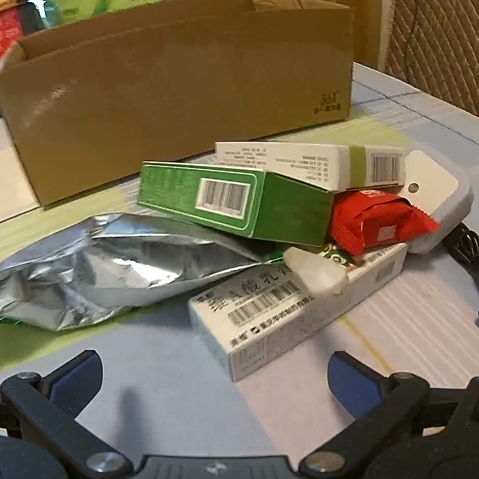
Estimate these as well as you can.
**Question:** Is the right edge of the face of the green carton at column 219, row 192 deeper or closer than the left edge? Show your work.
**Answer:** Normal (right, down, forward): (-0.73, -0.09, -0.68)
Result: closer

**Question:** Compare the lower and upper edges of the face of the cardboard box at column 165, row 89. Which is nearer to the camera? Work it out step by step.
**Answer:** Normal (right, down, forward): (0.44, 0.61, -0.66)
Result: the upper edge

